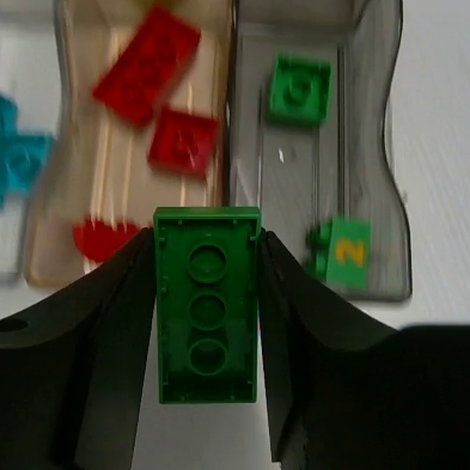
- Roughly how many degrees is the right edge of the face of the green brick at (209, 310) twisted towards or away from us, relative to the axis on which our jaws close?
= 2° away from us
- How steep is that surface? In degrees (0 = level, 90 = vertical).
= 18°
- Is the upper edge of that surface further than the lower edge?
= nope
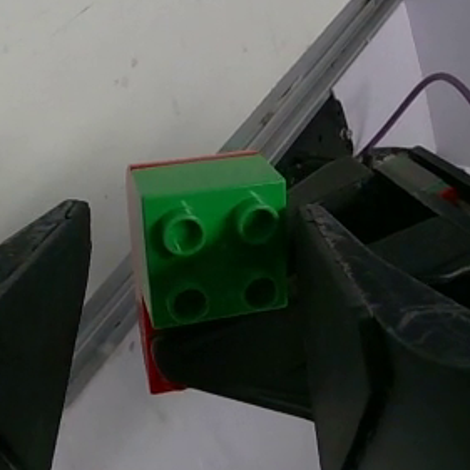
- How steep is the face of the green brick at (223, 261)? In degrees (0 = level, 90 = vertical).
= 40°
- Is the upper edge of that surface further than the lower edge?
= nope
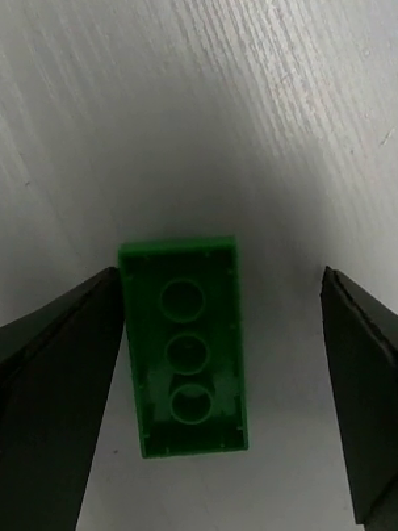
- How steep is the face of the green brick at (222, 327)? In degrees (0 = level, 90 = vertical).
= 2°
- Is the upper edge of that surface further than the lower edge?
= nope
